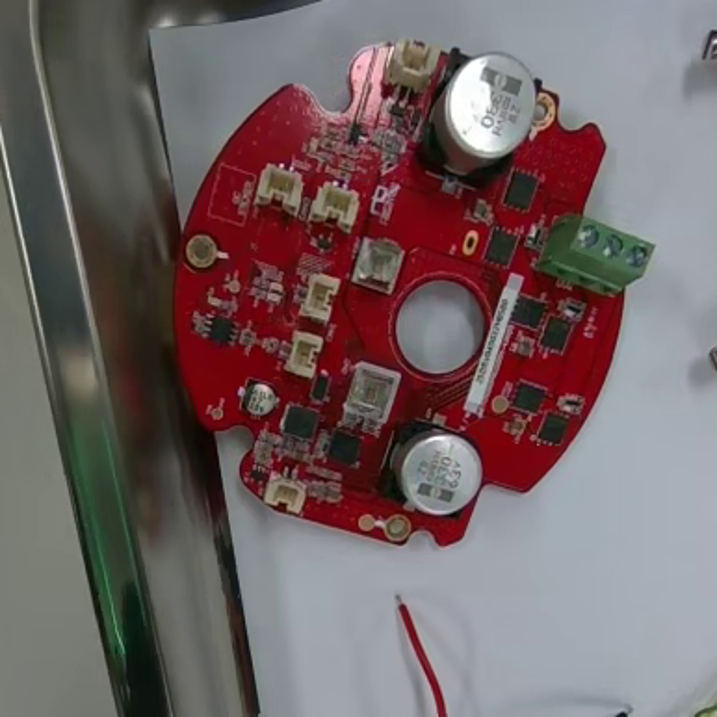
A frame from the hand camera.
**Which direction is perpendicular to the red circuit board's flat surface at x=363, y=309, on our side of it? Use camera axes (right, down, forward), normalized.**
x=0.13, y=0.00, z=-0.99

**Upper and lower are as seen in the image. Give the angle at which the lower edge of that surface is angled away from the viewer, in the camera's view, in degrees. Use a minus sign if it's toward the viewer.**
-3

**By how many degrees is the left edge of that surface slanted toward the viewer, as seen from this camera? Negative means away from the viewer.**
8

